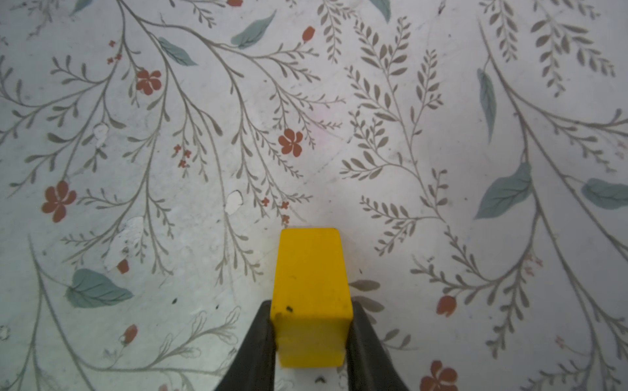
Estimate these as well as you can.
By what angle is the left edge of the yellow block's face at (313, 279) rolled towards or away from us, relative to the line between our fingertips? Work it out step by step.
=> Normal (right, down, forward): [0.00, -0.79, -0.61]
Line between the fingertips: [1.00, 0.00, 0.02]
Result: away by 1°
